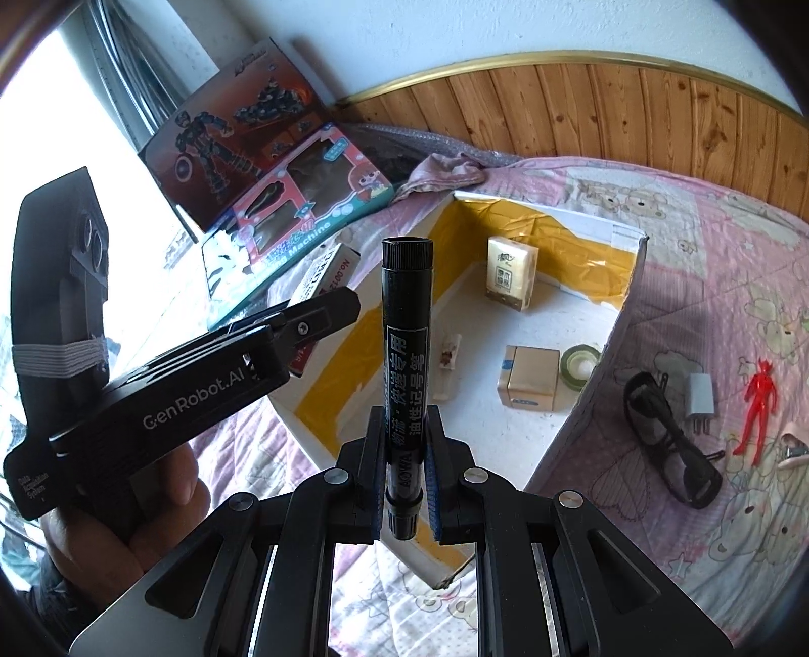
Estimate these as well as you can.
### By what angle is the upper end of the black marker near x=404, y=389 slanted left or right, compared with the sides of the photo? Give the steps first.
Ends: upper x=405, y=237; lower x=403, y=540
Result: 0°

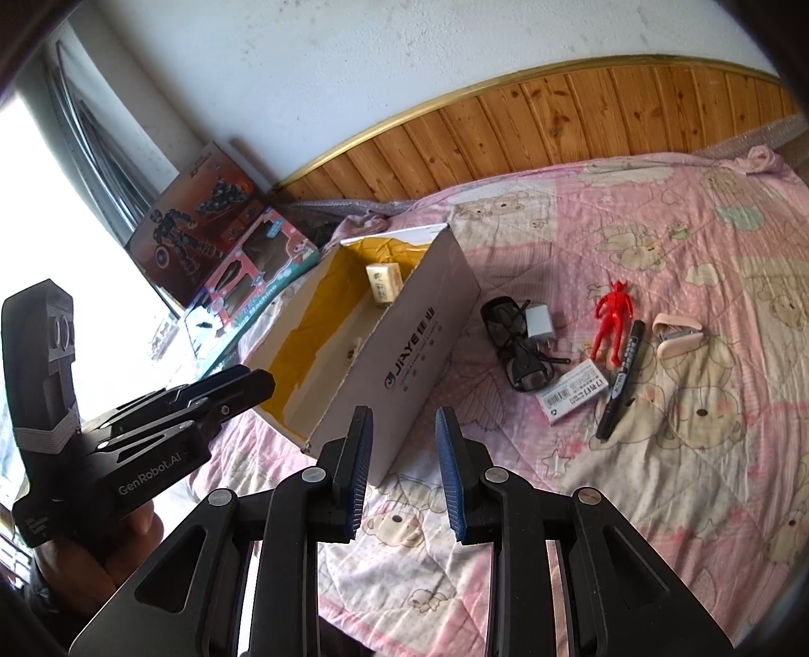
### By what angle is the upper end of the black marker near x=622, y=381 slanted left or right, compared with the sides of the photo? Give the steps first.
Ends: upper x=638, y=320; lower x=600, y=440
Result: 18° right

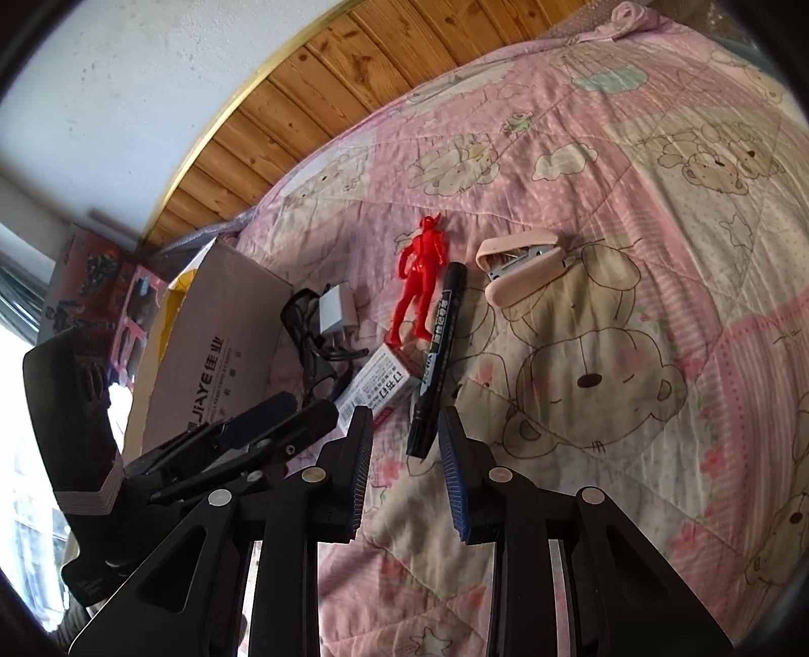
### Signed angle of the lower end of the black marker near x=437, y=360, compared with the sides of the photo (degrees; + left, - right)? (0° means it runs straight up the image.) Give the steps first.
Ends: lower x=415, y=457; upper x=456, y=262
Result: 12

